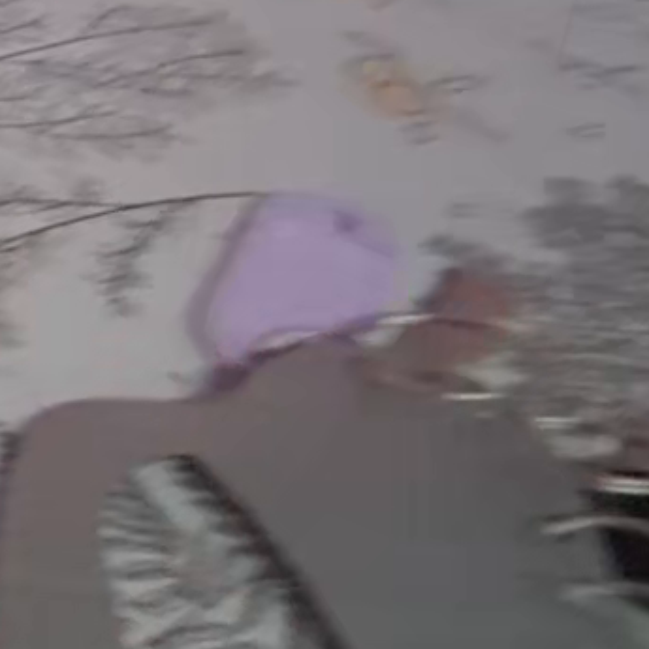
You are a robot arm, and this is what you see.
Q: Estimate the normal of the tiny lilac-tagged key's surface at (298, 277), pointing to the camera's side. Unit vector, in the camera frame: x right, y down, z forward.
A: x=0.39, y=-0.60, z=-0.70
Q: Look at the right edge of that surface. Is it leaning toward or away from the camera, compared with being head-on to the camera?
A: away
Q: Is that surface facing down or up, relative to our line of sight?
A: up
